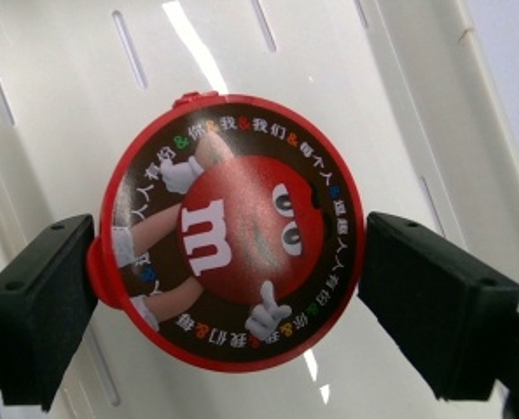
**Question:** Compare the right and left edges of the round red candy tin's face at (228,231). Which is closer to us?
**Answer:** The left edge

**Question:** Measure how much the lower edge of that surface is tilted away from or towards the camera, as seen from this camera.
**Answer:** Towards the camera by 1 deg

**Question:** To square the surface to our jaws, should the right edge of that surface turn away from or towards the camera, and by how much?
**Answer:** Turn it towards the camera by 7 deg

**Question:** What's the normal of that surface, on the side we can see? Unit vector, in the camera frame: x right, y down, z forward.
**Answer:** [0.29, -0.07, -0.95]

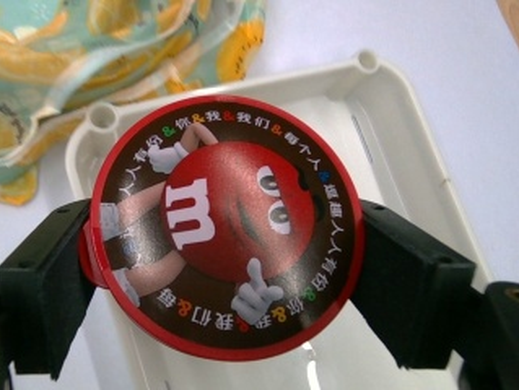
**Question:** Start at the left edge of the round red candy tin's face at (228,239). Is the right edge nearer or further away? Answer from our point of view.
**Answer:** Further away

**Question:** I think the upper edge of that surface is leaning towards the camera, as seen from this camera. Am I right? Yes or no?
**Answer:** No

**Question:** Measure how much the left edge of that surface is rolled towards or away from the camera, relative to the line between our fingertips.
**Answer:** Towards the camera by 4 deg

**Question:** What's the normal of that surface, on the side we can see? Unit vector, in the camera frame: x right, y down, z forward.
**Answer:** [0.27, -0.28, -0.92]

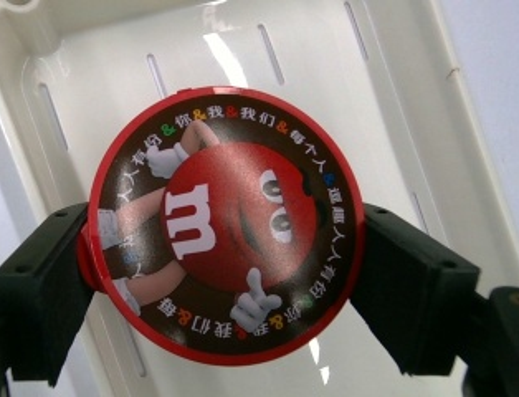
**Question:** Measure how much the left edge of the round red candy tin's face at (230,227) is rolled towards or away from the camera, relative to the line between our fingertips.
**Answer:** Towards the camera by 4 deg

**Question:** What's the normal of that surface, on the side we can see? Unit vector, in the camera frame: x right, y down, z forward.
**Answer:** [0.27, -0.16, -0.95]

